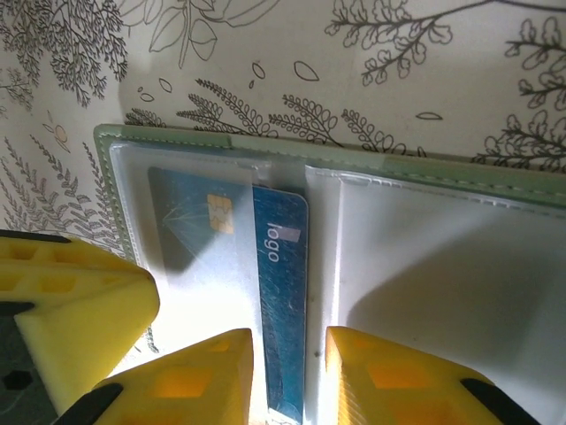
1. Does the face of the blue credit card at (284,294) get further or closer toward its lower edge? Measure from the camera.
further
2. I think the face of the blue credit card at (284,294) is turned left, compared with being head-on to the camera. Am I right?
yep
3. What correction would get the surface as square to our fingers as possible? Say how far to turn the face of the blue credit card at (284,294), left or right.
turn it 30 degrees right
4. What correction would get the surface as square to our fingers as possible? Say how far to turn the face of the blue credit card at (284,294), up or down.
0 degrees
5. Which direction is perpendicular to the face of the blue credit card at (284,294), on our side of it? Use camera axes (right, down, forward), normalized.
(-0.50, 0.38, -0.78)
